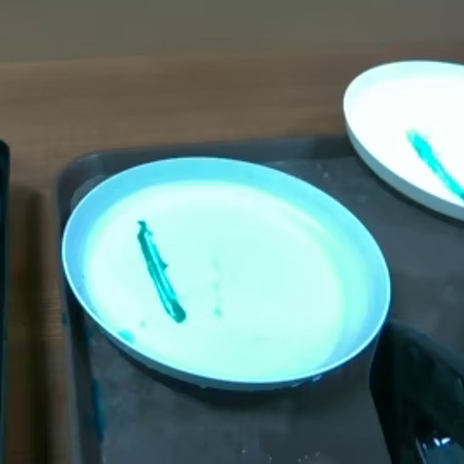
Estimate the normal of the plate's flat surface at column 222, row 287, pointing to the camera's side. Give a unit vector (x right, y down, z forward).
[0.13, -0.75, -0.65]

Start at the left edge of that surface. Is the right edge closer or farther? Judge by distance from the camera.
farther

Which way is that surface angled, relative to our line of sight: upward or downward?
up

